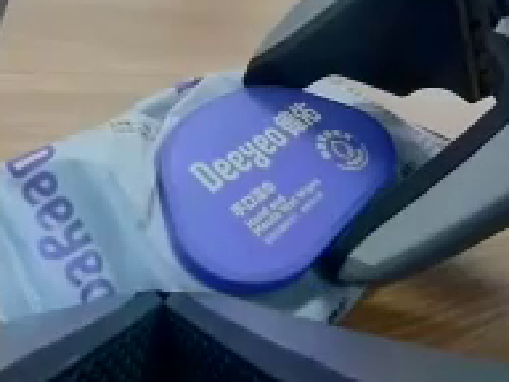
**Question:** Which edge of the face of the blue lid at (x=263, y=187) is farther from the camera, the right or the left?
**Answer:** the right edge

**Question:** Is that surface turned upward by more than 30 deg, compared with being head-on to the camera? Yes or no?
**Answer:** yes

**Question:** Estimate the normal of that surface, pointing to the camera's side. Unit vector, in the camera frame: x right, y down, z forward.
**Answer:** [0.33, -0.58, -0.75]

